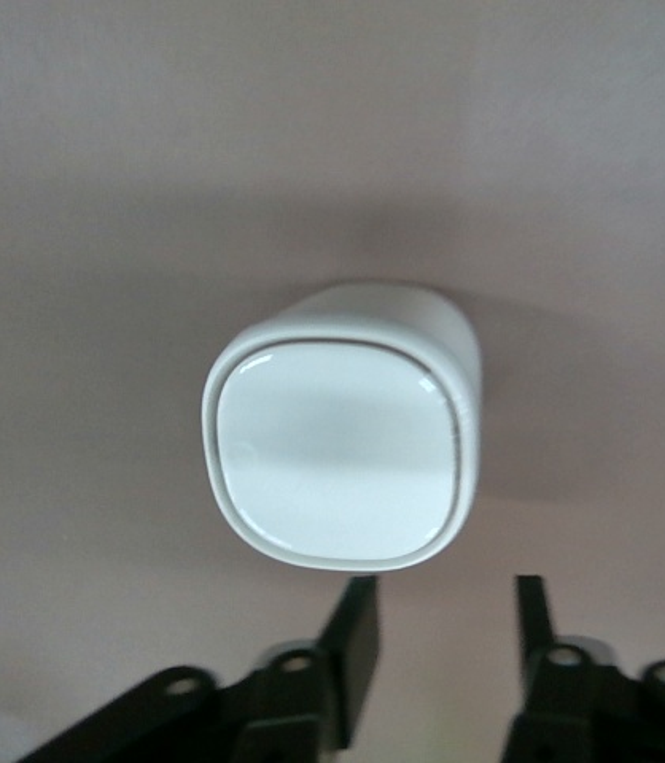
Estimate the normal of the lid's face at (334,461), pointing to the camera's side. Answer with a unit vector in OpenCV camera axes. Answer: [-0.27, 0.35, -0.90]
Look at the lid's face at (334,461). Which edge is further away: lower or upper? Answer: Lower.
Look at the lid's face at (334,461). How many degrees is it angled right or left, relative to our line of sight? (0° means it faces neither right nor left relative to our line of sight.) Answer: Left by 17 degrees.
